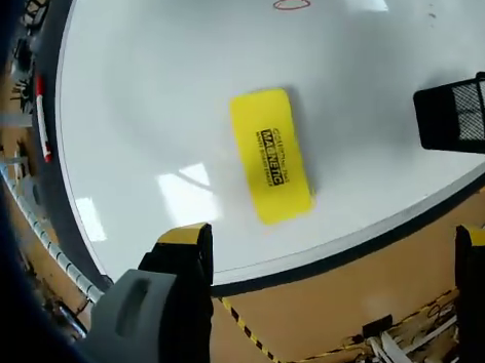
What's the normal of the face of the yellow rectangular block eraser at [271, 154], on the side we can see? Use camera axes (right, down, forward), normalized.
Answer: [-0.11, 0.19, -0.97]
